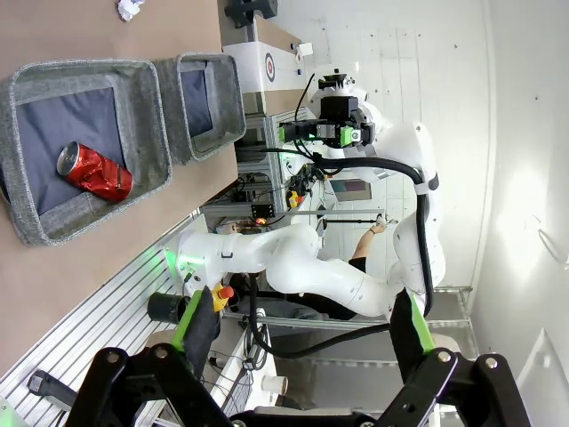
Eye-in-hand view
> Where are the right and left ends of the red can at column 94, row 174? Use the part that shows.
column 130, row 192 and column 59, row 155
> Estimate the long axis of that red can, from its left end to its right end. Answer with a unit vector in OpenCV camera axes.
(0.41, 0.33, 0.85)
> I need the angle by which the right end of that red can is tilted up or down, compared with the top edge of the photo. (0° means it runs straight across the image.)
Down by 28 degrees.
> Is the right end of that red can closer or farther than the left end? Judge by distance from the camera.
Farther.
